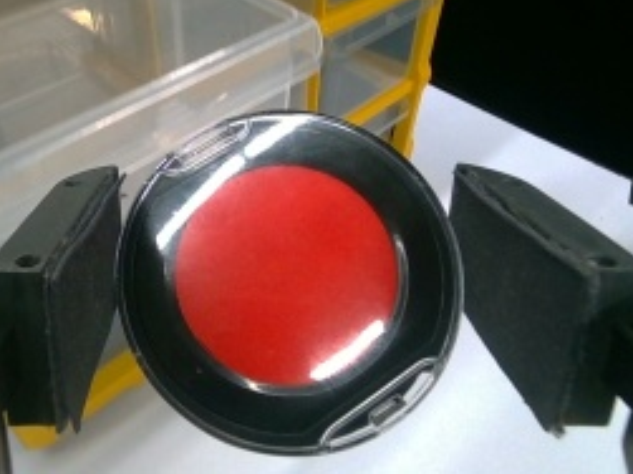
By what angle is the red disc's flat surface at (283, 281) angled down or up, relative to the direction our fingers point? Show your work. Normal (right, down, forward): (0.12, -0.20, -0.97)
Fingers: (-0.15, -0.41, 0.90)
Result: 36 degrees up
